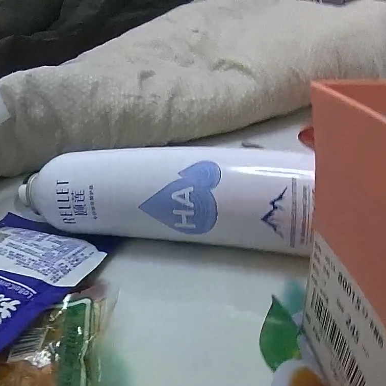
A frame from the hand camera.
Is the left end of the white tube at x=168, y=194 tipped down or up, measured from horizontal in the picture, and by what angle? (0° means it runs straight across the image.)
2° up

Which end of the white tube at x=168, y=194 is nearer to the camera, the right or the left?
the right end

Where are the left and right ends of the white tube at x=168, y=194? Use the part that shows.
x=18, y=196 and x=314, y=207

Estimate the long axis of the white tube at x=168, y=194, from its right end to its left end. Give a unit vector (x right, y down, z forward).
[-0.98, -0.01, 0.22]

